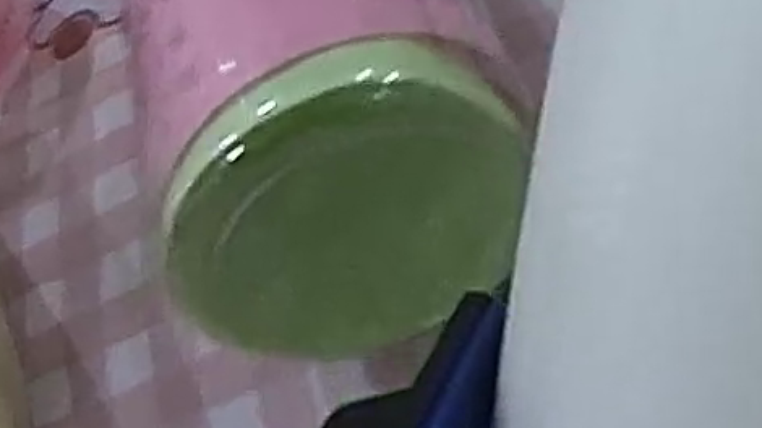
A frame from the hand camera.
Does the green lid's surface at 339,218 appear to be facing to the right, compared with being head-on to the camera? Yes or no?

yes

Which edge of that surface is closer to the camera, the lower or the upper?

upper

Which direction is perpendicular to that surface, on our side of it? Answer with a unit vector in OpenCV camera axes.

(0.25, 0.71, -0.66)

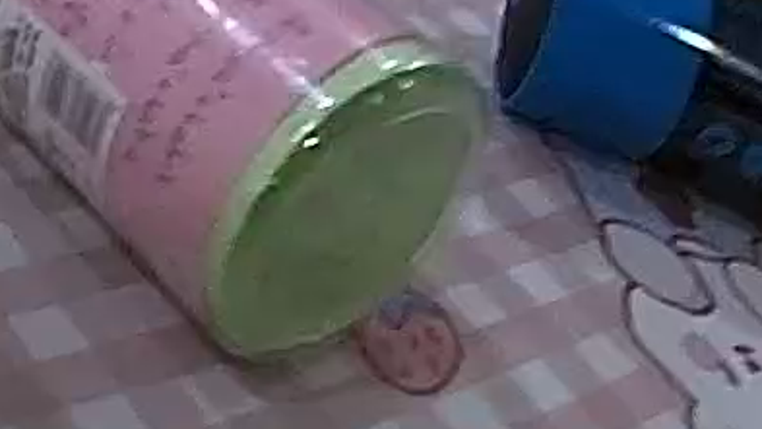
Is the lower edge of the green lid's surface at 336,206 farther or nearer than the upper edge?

farther

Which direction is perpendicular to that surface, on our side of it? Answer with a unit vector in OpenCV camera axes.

(0.68, 0.57, -0.47)

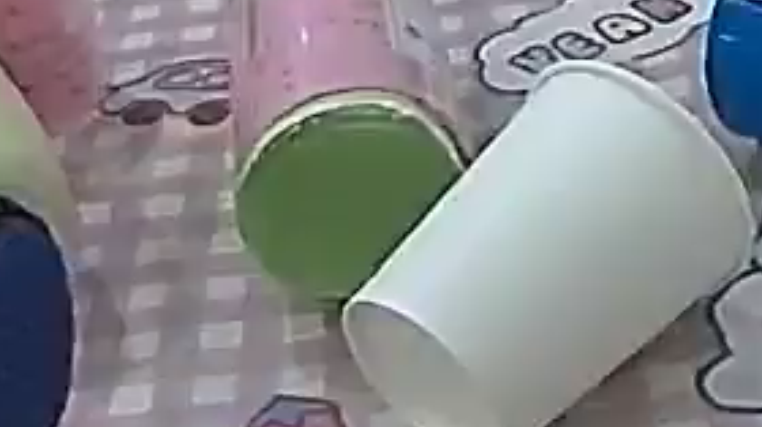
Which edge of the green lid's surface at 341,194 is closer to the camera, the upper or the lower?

upper

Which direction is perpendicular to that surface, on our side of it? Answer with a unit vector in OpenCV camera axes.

(0.06, 0.49, -0.87)

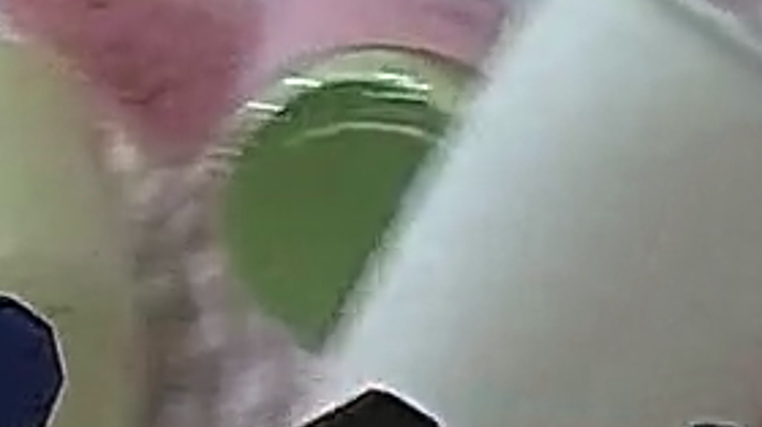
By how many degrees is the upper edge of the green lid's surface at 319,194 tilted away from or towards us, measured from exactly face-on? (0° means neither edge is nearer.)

37 degrees towards

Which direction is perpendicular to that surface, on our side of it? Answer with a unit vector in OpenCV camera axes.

(-0.18, 0.60, -0.78)

